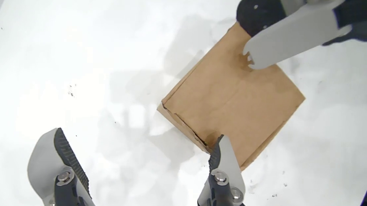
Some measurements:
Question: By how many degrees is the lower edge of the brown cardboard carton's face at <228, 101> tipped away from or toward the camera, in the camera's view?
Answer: 7 degrees toward the camera

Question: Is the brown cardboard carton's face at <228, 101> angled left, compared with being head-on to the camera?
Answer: no

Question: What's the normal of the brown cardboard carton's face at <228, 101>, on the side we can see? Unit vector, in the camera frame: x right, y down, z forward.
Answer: x=0.22, y=-0.12, z=-0.97

